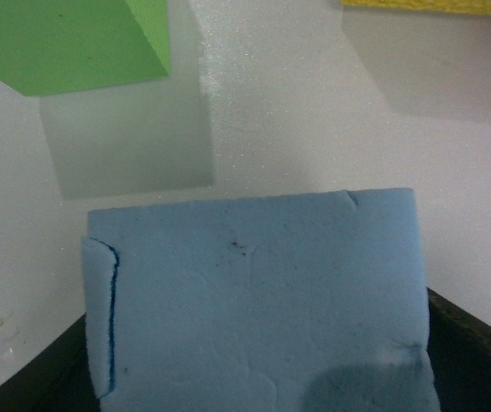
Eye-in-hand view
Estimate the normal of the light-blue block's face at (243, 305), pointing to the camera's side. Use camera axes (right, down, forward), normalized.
(0.00, -0.12, -0.99)
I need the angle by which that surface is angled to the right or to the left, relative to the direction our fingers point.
left by 6 degrees
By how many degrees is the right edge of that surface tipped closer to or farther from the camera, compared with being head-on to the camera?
0 degrees
